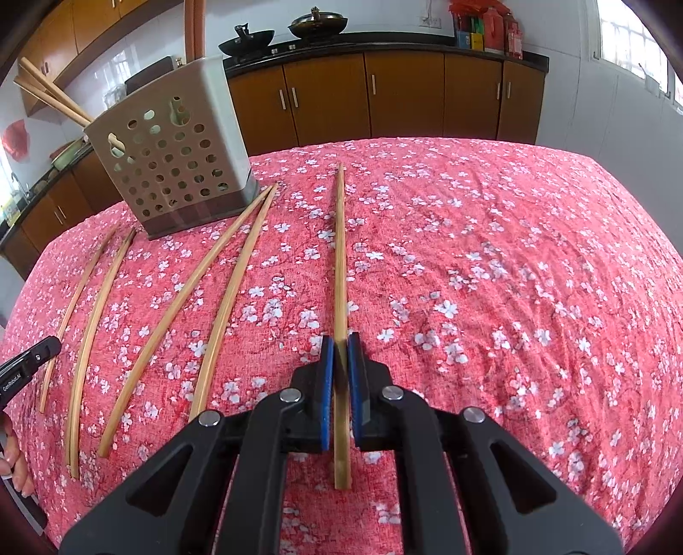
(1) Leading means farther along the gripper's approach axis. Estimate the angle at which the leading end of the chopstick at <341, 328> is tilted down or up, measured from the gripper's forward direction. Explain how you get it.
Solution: Ends: upper <340, 164>; lower <342, 489>
Axis, lower to upper (right, down, forward): x=-0.01, y=-0.76, z=0.65
Fingers: x=0.00, y=-0.26, z=0.97
Result: 35 degrees up
